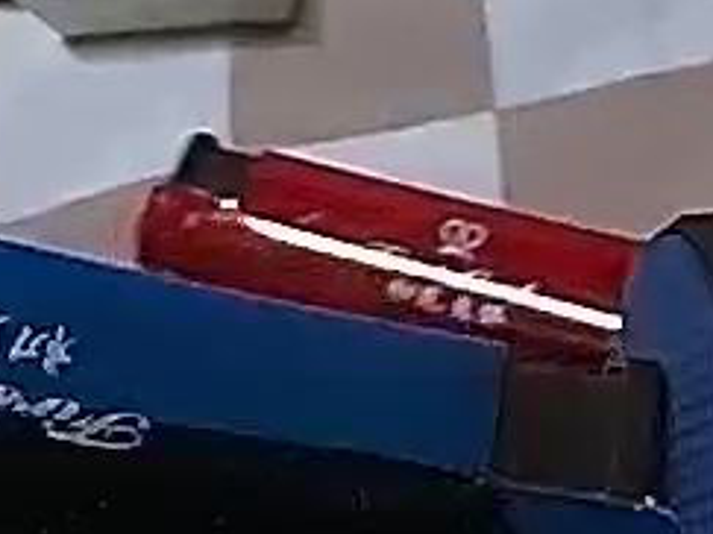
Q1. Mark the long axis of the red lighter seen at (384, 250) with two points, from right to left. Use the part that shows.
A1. (630, 296) and (139, 198)

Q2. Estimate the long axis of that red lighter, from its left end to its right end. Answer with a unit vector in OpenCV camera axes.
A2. [0.93, 0.20, -0.32]

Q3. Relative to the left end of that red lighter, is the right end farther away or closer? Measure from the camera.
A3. closer

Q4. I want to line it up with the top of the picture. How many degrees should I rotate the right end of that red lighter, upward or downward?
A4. turn it up by 11°

